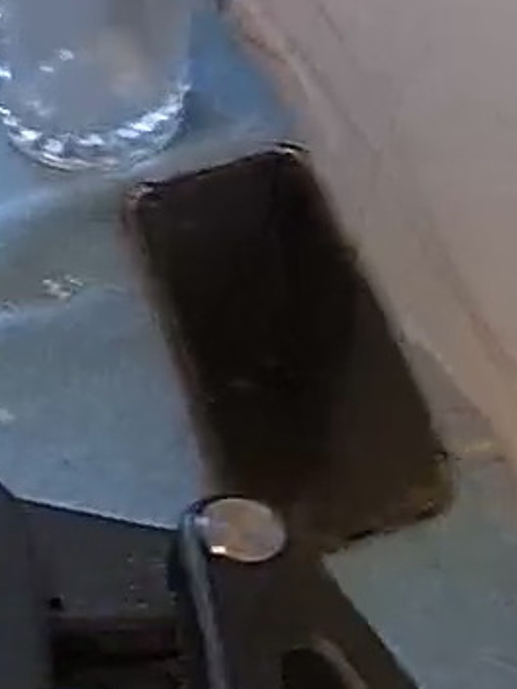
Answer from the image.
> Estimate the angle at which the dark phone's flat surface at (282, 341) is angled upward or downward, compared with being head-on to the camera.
up by 36 degrees
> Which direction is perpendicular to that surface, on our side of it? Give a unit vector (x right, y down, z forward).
x=0.09, y=-0.58, z=-0.81
